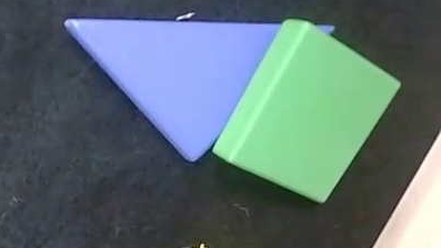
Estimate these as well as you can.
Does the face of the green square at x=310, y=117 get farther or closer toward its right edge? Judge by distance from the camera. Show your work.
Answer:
Normal (right, down, forward): x=0.35, y=0.17, z=-0.92
Result: farther
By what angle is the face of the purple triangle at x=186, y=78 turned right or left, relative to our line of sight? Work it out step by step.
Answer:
Normal (right, down, forward): x=0.23, y=0.08, z=-0.97
Result: right by 9 deg
